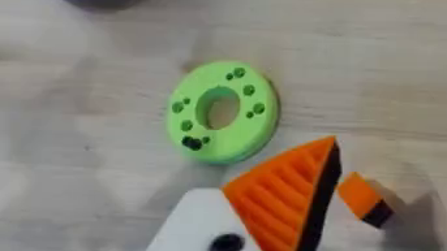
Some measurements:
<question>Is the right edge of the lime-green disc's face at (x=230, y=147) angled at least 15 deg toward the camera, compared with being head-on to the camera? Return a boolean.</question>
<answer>True</answer>
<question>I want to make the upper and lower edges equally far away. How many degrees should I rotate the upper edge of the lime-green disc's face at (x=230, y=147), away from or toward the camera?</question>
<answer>Turn it toward the camera by 15 deg</answer>
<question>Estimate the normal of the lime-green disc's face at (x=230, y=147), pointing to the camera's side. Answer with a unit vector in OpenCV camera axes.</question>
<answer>x=-0.40, y=-0.28, z=-0.87</answer>
